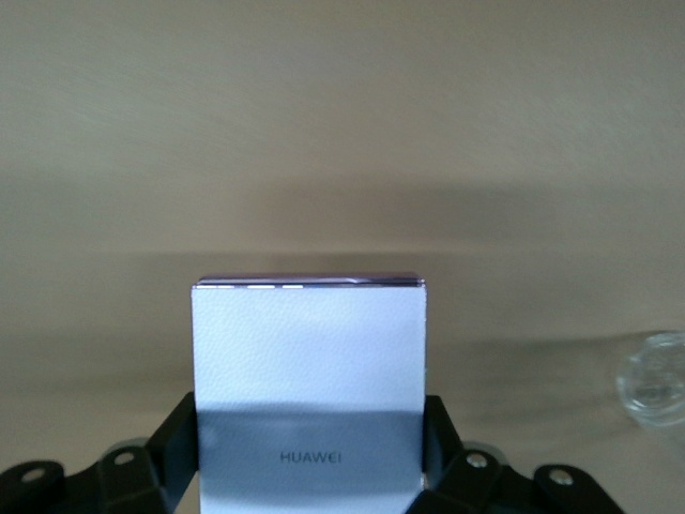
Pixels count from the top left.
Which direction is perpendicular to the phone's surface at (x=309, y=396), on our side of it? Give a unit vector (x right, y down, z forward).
x=0.02, y=0.08, z=-1.00
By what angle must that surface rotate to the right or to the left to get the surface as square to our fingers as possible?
turn it left by 1 degree
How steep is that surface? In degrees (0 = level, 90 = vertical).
10 degrees
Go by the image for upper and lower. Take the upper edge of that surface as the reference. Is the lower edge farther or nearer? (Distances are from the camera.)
farther
